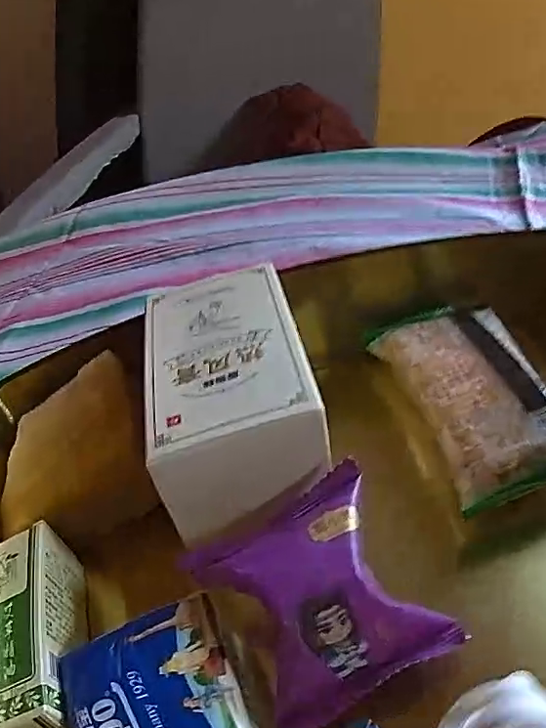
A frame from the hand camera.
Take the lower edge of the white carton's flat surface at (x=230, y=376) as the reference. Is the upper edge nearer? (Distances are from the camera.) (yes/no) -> No.
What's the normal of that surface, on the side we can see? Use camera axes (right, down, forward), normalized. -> x=-0.18, y=-0.79, z=-0.59
